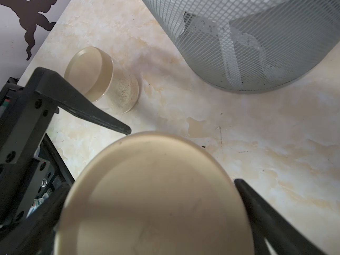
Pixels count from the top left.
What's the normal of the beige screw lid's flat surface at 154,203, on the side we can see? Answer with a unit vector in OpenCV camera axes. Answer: (0.06, -0.14, -0.99)
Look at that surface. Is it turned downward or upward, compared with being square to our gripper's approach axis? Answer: up
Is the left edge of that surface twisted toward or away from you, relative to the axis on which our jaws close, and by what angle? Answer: away by 2 deg
